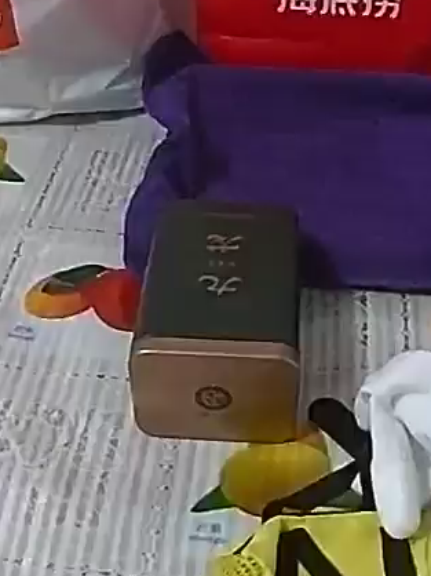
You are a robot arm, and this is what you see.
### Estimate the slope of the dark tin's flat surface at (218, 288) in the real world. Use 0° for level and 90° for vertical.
1 degree

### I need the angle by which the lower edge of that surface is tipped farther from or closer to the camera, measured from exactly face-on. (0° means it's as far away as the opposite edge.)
47 degrees closer

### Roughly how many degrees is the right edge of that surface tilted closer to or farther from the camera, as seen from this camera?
1 degree closer

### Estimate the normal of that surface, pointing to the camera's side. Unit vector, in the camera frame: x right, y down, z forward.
(-0.01, -0.74, -0.68)

